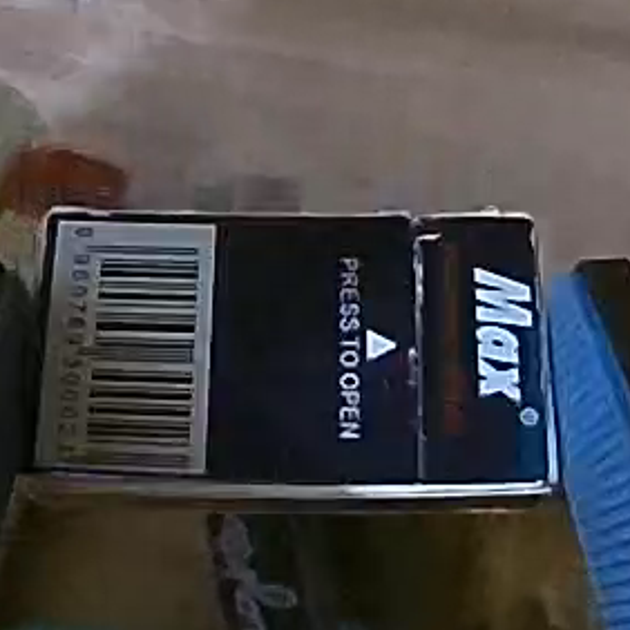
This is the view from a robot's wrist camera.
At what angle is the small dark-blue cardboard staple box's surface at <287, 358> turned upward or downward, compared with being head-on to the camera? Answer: up by 17 degrees
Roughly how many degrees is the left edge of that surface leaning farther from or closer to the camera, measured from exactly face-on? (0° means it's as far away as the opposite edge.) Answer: closer by 1 degree
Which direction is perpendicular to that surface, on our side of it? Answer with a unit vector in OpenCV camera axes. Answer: (0.03, -0.32, -0.95)
